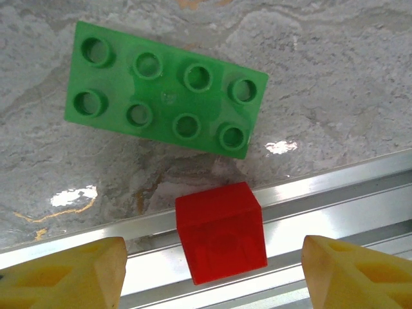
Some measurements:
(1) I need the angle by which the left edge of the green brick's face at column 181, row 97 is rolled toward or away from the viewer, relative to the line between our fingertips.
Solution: Toward the viewer by 7 degrees
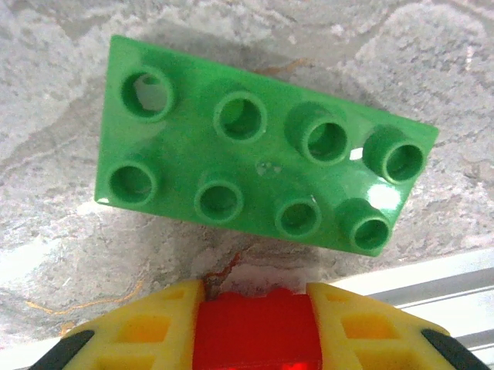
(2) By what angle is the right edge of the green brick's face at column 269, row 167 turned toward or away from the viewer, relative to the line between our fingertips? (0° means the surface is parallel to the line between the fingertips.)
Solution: Away from the viewer by 6 degrees
